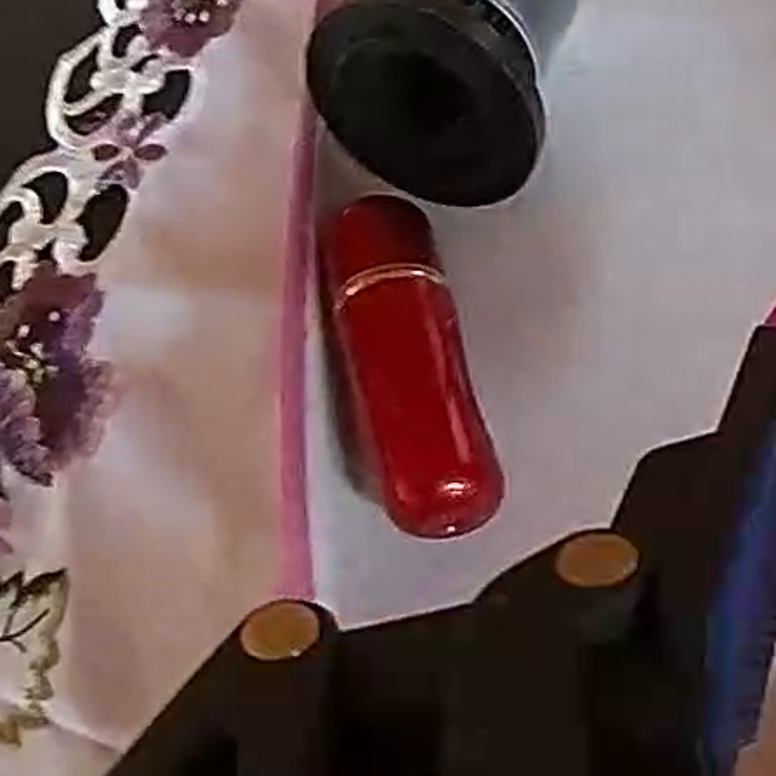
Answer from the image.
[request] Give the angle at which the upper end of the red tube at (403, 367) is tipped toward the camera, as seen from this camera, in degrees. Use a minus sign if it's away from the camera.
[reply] -26
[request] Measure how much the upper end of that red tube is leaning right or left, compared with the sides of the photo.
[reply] 12° left
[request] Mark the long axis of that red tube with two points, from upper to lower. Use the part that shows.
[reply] (372, 195) and (445, 537)
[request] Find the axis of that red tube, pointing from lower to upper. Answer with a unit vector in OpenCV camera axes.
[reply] (-0.17, -0.90, 0.41)
